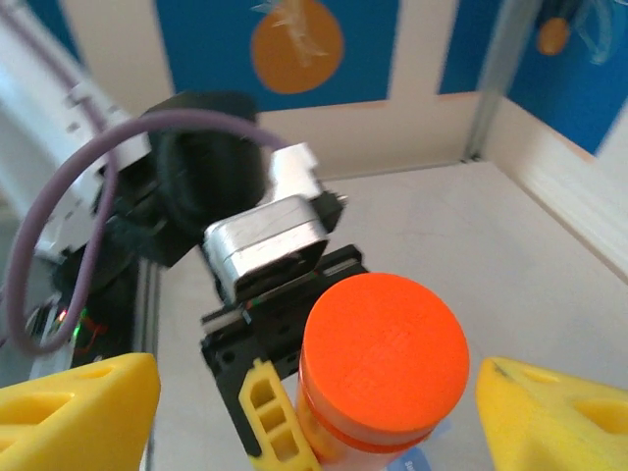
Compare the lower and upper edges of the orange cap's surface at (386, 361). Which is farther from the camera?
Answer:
upper
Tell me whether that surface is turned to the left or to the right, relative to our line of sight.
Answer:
right
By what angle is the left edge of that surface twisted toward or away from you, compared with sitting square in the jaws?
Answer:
5 degrees toward
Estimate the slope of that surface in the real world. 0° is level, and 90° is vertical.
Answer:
15 degrees
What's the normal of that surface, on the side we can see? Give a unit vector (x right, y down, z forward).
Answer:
x=0.09, y=-0.54, z=-0.83
